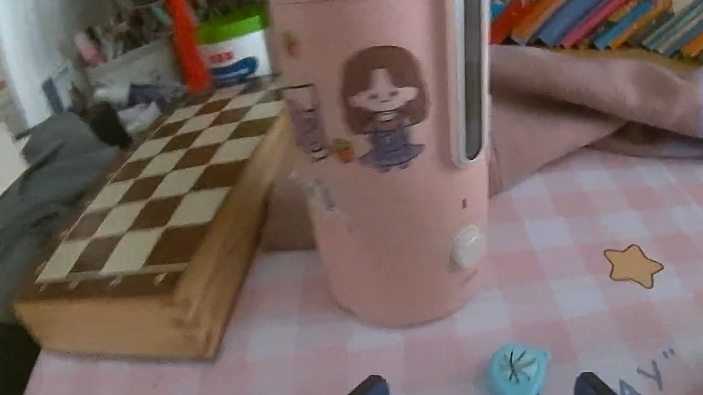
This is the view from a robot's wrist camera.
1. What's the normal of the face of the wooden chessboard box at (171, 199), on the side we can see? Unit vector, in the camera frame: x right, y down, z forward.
[-0.17, -0.82, -0.55]
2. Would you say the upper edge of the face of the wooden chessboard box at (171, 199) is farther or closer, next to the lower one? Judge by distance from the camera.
Farther.
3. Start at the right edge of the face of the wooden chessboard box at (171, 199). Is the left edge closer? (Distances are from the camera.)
Nope.
